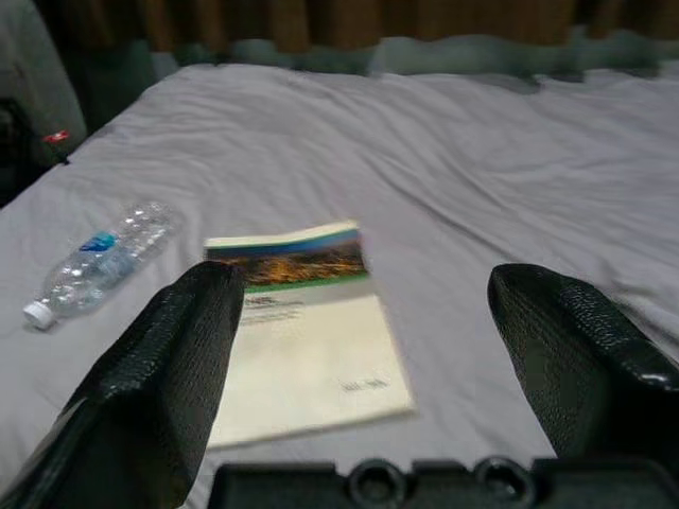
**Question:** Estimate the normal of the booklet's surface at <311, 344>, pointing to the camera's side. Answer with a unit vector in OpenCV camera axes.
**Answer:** x=-0.04, y=-0.78, z=-0.62

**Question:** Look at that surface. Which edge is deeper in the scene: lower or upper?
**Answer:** upper

